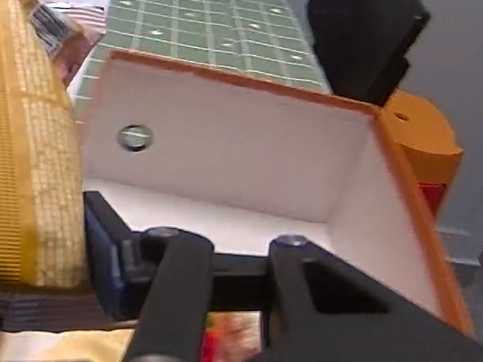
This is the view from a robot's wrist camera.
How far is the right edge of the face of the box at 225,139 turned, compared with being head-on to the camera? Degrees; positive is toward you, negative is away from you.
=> -2
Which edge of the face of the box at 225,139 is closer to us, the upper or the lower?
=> the upper edge
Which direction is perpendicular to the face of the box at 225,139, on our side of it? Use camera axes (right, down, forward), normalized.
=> x=0.04, y=0.58, z=-0.81
